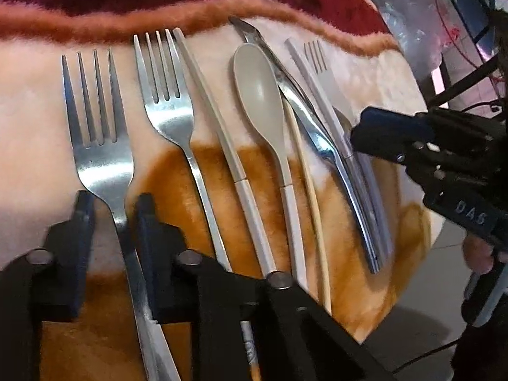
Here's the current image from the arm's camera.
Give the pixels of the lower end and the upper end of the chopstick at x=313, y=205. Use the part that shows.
x=327, y=315 and x=283, y=97
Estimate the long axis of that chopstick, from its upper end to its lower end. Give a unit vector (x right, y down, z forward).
(0.24, 0.97, -0.02)
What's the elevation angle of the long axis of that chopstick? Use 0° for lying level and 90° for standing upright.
2°
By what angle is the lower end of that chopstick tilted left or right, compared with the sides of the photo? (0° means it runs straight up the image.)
11° right
